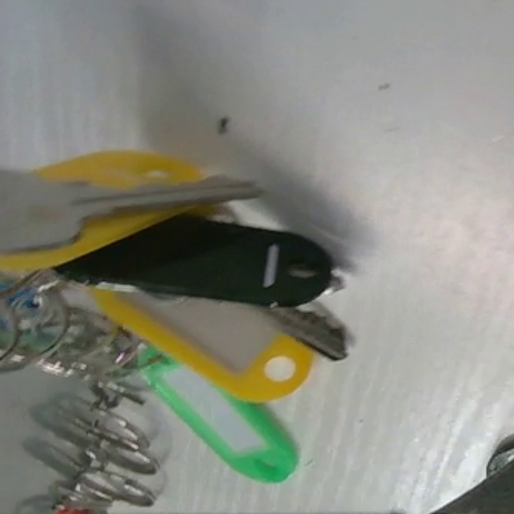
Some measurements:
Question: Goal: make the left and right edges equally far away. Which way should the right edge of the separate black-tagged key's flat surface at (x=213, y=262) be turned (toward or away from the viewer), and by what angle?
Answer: Turn it away from the viewer by 7°.

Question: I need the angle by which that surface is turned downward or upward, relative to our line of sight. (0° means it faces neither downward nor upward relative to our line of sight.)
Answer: Upward by 17°.

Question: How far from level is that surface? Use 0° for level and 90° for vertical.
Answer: 55°.

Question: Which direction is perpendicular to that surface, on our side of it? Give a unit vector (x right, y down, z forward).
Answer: [-0.07, -0.30, -0.95]

